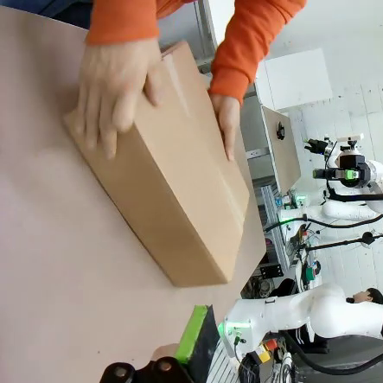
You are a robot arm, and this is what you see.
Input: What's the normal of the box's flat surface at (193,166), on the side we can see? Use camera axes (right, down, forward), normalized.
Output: x=0.86, y=-0.20, z=-0.47
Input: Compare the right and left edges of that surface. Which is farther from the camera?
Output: The right edge
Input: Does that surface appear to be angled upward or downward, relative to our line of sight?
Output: Upward
